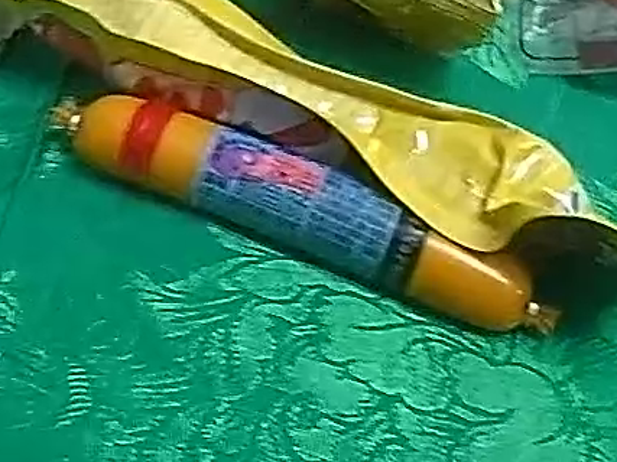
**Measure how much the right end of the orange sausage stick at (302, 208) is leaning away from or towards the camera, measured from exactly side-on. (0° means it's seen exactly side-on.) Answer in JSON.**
{"direction": "towards", "degrees": 4}

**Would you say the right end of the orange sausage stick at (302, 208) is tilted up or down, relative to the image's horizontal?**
down

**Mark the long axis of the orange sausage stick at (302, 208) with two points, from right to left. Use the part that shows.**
(533, 328) and (62, 106)

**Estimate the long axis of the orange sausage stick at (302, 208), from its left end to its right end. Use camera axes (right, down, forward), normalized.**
(0.91, 0.42, -0.05)

